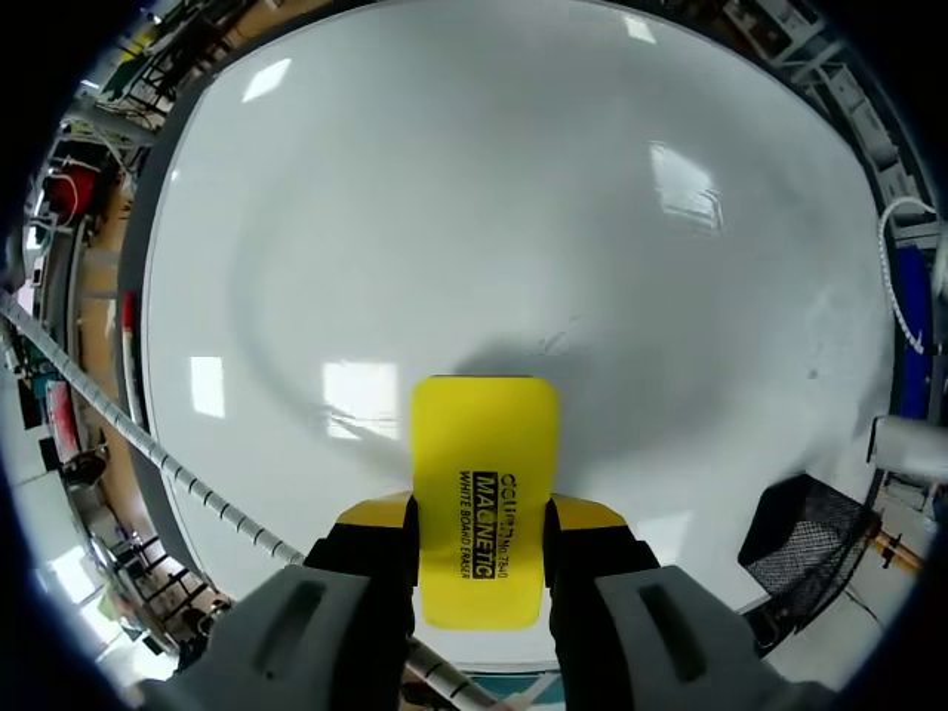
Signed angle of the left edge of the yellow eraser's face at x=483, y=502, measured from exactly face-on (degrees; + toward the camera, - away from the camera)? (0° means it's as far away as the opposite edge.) 0
